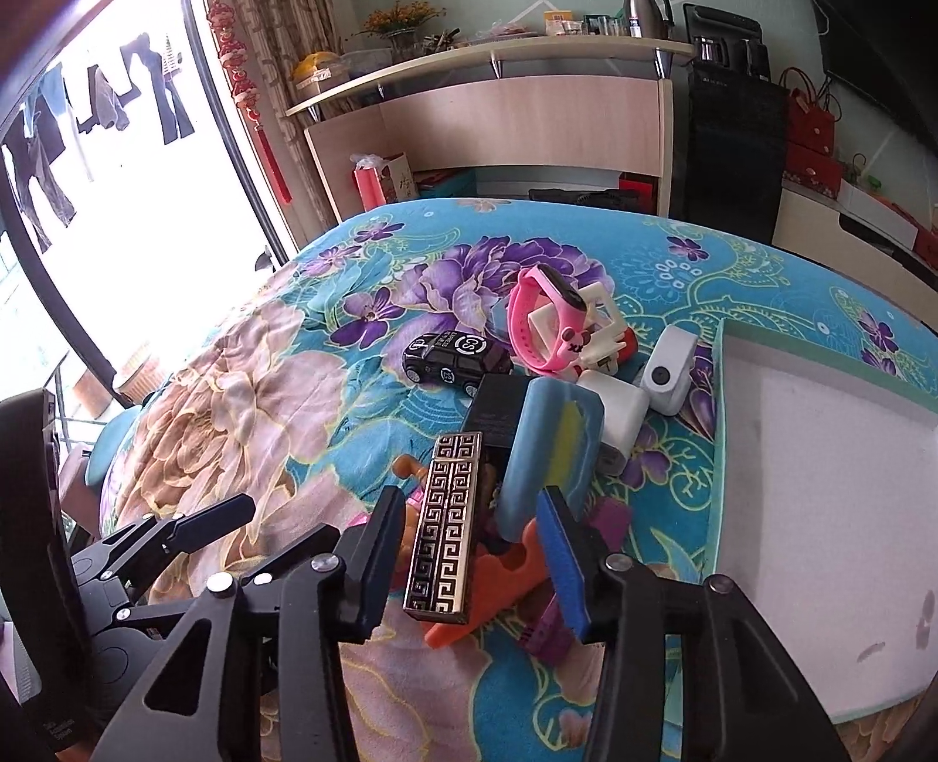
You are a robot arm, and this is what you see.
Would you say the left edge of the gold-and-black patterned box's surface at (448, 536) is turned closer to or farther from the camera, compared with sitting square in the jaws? farther
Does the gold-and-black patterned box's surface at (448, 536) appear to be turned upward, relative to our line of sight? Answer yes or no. yes
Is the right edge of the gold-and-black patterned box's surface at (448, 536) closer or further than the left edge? closer
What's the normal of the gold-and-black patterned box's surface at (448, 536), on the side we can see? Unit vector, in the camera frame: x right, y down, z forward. x=-0.17, y=-0.75, z=-0.64
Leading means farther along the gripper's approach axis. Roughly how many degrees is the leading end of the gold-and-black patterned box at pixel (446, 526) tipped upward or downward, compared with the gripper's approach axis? 30° up
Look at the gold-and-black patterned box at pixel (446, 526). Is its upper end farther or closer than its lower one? farther
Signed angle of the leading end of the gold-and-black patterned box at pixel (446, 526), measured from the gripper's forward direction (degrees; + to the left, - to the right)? -5
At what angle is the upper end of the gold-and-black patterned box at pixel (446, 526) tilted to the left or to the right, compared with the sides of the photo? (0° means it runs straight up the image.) 7° right
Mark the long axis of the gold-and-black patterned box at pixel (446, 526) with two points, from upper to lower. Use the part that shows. (458, 429) and (435, 622)
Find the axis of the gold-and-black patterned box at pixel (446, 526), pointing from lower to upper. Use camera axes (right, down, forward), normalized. x=0.07, y=-0.66, z=0.75
